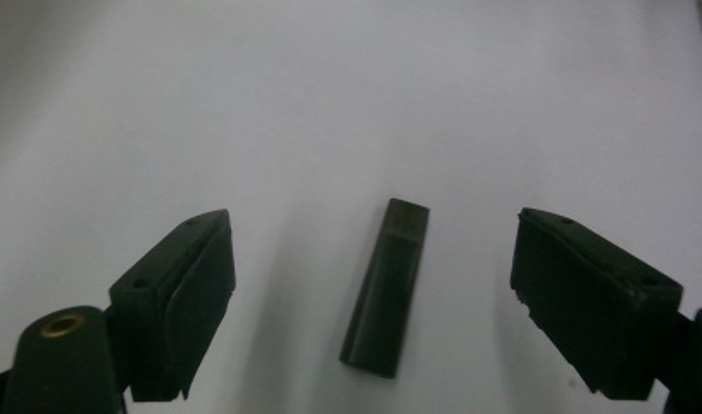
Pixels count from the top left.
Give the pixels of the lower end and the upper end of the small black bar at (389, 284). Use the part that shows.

(365, 371) and (411, 203)

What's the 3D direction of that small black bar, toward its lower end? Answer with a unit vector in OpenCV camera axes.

x=-0.30, y=0.85, z=-0.43

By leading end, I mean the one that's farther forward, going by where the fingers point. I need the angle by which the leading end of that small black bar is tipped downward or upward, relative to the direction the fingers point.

upward by 46 degrees

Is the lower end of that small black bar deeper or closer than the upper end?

closer

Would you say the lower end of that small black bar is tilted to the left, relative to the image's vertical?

yes

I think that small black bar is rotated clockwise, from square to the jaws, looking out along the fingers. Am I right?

yes

